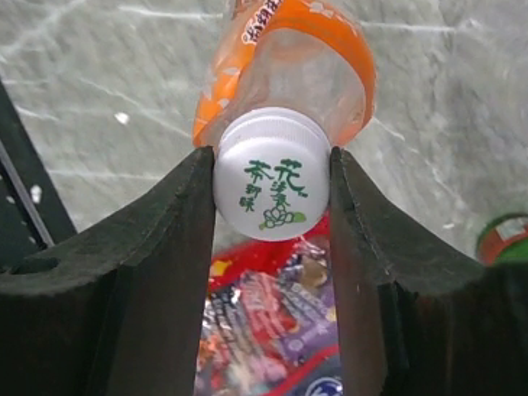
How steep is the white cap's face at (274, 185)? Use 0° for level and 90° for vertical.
3 degrees

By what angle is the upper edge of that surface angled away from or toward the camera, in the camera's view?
28 degrees toward

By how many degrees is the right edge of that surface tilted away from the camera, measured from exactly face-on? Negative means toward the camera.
0

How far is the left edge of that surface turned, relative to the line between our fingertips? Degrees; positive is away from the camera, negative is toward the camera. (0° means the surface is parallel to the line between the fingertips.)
-2

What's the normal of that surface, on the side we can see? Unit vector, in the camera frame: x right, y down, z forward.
x=-0.02, y=0.48, z=-0.88

